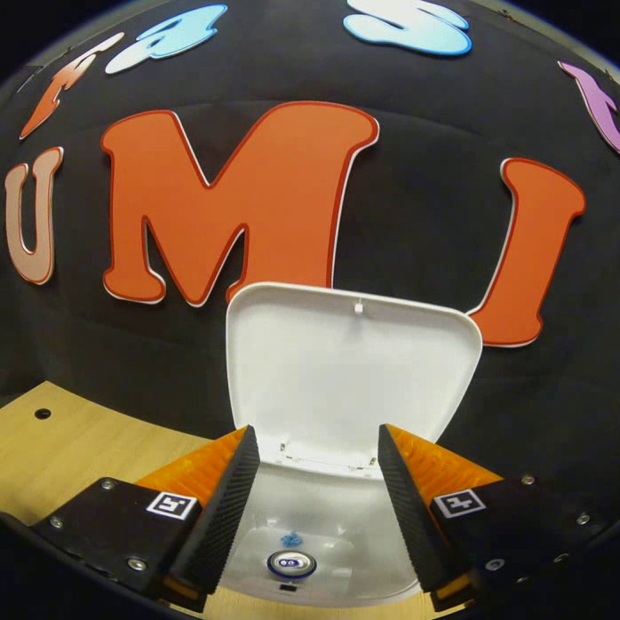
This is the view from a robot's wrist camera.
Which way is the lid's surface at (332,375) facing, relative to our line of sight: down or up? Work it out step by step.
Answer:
Normal (right, down, forward): x=-0.22, y=0.33, z=-0.92
Result: Down.
